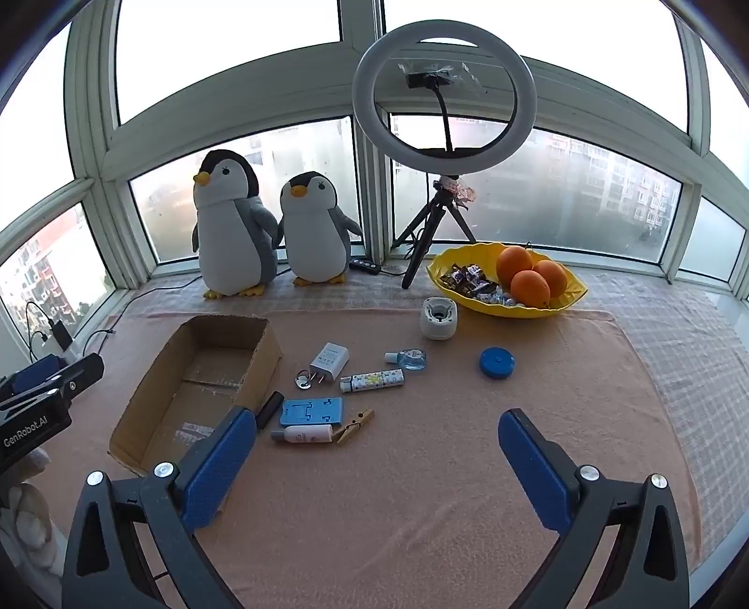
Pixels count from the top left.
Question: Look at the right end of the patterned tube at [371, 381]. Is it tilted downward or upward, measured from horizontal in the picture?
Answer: upward

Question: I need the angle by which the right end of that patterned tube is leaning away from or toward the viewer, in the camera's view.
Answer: away from the viewer by 1 degree

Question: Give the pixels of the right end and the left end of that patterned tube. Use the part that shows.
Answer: [404, 376] and [339, 386]

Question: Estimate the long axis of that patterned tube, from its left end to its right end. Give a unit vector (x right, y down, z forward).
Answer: x=0.99, y=-0.14, z=0.06

